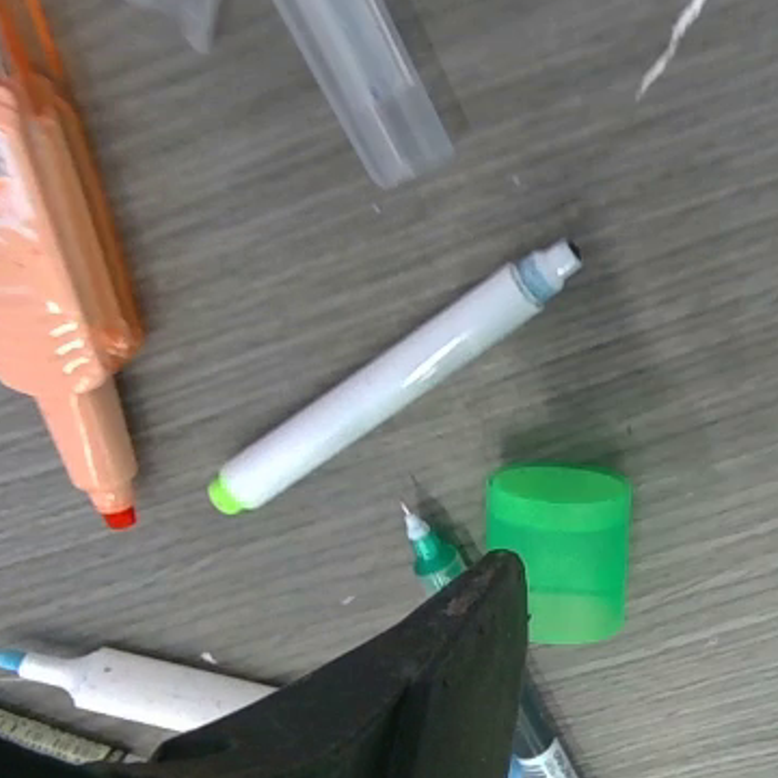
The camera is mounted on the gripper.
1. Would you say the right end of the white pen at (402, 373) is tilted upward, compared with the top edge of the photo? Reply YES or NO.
YES
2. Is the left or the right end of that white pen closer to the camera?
Right.
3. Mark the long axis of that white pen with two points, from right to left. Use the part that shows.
(579, 252) and (213, 503)
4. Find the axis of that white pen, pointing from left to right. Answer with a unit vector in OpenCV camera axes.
[0.72, -0.52, -0.46]
